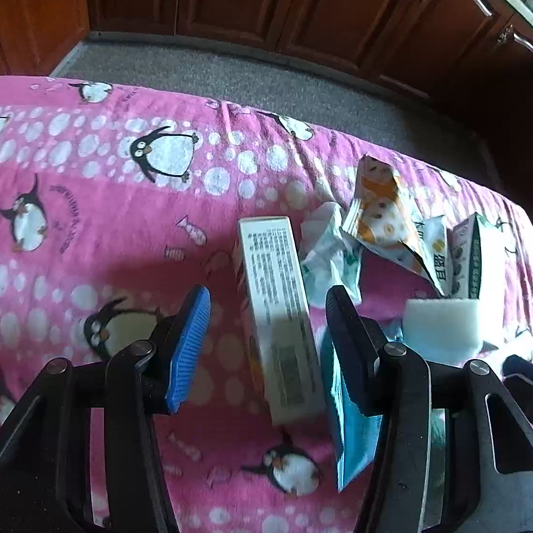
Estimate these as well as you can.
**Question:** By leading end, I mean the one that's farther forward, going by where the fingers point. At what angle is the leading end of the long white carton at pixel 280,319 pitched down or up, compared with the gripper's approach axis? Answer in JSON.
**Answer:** {"direction": "up", "degrees": 53}

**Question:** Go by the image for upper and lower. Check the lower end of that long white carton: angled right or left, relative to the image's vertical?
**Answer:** right

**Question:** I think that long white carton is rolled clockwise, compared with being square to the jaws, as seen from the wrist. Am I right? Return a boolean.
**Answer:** false

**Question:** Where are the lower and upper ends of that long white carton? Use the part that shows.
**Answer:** 301,422 and 259,215

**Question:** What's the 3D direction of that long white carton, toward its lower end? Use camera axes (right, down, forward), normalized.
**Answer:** x=0.19, y=0.96, z=-0.23

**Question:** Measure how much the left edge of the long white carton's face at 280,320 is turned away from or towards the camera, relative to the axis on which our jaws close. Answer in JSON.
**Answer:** {"direction": "towards", "degrees": 8}

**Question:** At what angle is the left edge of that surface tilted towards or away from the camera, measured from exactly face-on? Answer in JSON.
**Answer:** {"direction": "towards", "degrees": 11}

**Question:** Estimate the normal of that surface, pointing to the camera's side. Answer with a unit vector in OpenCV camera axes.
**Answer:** x=0.15, y=-0.26, z=-0.95

